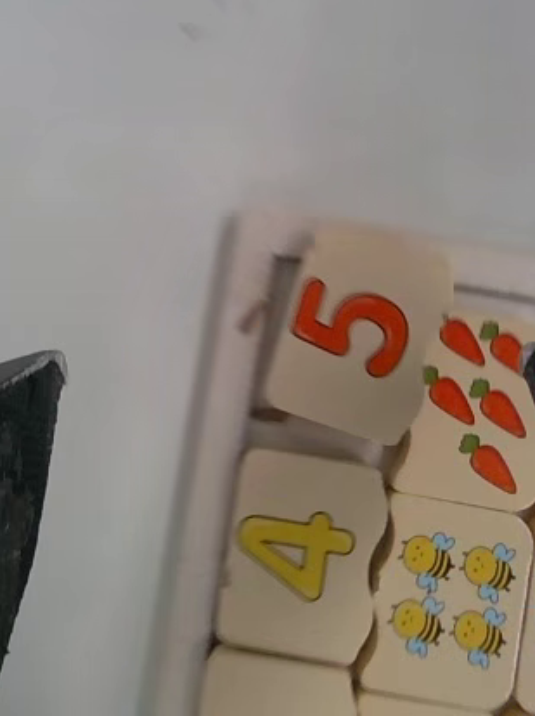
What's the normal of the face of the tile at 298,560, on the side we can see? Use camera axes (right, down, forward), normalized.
(-0.01, 0.00, -1.00)
